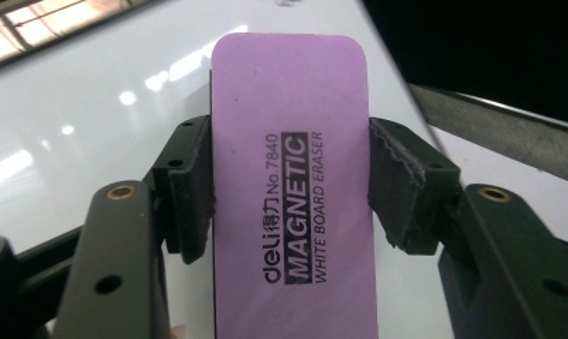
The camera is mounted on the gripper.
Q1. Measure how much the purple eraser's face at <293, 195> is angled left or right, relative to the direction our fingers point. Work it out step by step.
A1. Normal (right, down, forward): x=0.14, y=-0.01, z=-0.99
Fingers: x=-0.04, y=-0.30, z=0.95
Result: Right by 6°.

